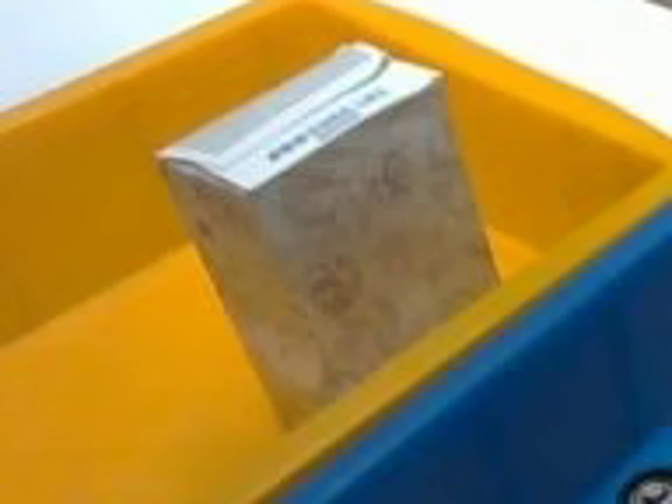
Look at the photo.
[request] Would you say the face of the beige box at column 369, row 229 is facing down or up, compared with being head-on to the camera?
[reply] Down.
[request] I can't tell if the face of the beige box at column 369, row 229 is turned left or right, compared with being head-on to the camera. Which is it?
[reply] Right.
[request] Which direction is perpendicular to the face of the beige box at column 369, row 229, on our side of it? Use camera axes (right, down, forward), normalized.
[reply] x=0.61, y=0.33, z=-0.72
